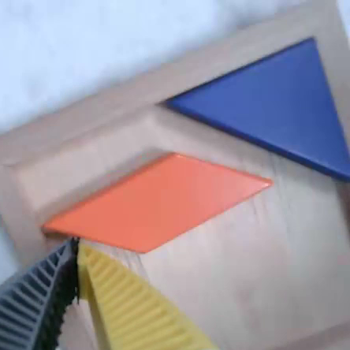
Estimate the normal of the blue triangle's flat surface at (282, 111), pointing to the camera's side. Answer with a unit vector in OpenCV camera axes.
[0.24, 0.11, -0.96]
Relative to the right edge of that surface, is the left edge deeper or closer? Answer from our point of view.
Closer
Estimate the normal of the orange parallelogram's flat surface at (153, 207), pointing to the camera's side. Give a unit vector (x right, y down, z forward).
[0.23, 0.09, -0.97]
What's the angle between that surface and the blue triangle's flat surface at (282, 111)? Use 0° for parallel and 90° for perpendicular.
1°
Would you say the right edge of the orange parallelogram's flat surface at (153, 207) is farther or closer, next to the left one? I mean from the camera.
Farther
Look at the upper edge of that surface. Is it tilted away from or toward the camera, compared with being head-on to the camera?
Toward
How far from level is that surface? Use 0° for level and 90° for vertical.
1°
